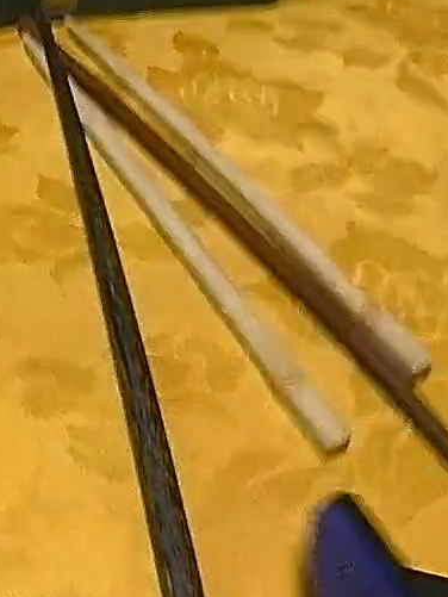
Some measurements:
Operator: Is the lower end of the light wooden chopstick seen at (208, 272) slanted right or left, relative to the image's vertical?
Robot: right
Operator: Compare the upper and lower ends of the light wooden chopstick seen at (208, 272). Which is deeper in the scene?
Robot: upper
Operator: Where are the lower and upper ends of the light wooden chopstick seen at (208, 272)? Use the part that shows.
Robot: (337, 455) and (70, 95)
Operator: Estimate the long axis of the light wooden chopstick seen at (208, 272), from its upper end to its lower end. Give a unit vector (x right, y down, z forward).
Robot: x=0.48, y=0.65, z=-0.58
